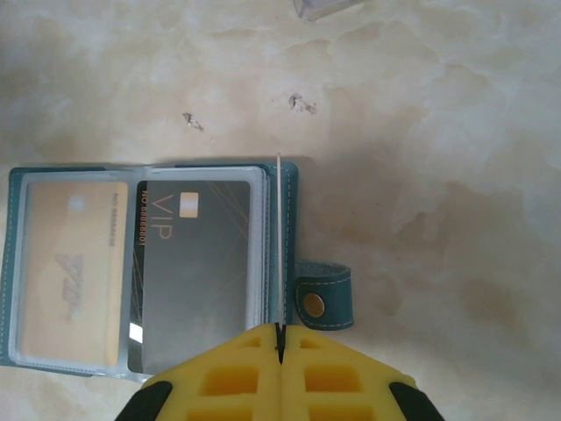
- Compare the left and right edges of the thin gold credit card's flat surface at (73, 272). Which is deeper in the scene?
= Left
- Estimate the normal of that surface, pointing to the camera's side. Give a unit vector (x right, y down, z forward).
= [-0.23, -0.07, -0.97]
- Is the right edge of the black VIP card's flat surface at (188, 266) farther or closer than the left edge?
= Closer
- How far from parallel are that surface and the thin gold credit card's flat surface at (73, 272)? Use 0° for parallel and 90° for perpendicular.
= 2°
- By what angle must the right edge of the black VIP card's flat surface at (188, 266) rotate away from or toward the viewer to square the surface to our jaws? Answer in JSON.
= {"turn": "away", "degrees": 11}
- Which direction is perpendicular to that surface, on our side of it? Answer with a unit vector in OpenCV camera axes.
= [-0.19, -0.07, -0.98]
